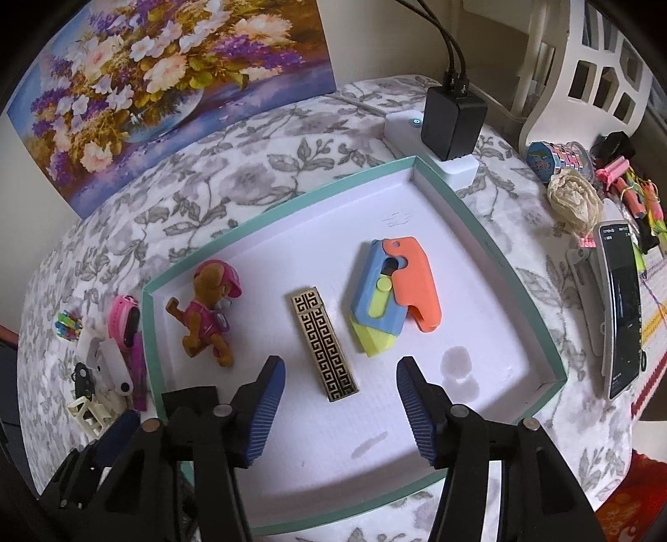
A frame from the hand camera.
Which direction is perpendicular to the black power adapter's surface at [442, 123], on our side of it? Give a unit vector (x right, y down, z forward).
x=-0.88, y=0.47, z=-0.09
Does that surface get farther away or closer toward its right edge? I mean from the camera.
Closer.
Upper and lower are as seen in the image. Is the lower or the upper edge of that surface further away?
Lower.
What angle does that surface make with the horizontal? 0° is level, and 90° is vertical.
90 deg.
